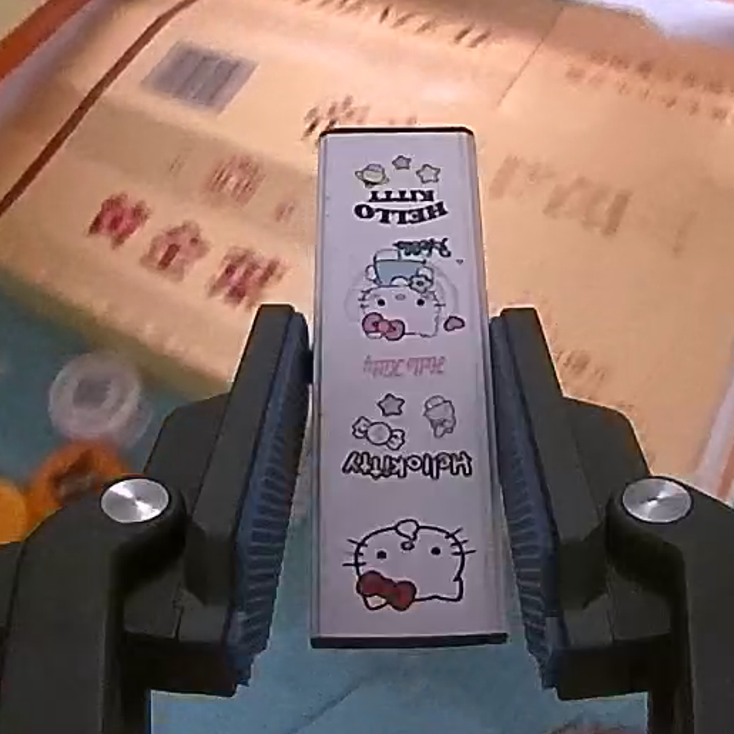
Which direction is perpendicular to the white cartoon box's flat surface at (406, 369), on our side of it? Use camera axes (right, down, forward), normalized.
x=-0.11, y=-0.27, z=-0.96
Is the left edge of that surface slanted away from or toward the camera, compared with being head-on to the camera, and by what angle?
4 deg away from the camera.
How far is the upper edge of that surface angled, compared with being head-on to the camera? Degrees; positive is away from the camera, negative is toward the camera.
16
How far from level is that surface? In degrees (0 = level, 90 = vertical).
15 deg.
